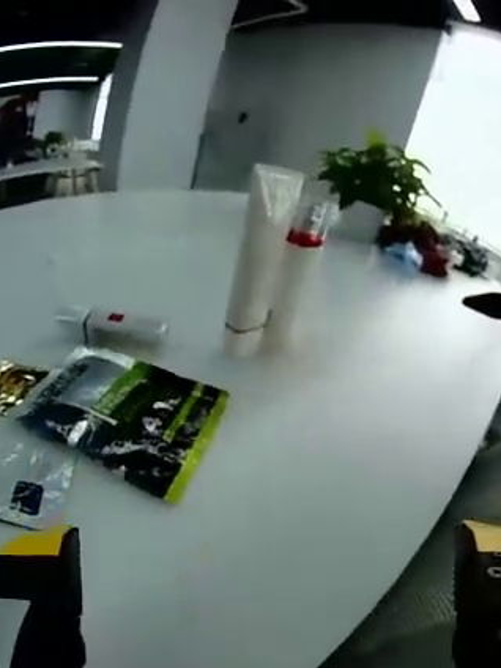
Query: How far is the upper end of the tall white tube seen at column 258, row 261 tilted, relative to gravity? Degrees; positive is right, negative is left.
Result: -1
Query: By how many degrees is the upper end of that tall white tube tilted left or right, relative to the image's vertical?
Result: 13 degrees right
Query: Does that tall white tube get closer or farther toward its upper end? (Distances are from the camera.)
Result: closer
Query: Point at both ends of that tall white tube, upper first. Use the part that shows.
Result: column 280, row 168 and column 237, row 356
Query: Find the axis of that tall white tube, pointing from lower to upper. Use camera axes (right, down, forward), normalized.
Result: (0.19, -0.84, -0.50)
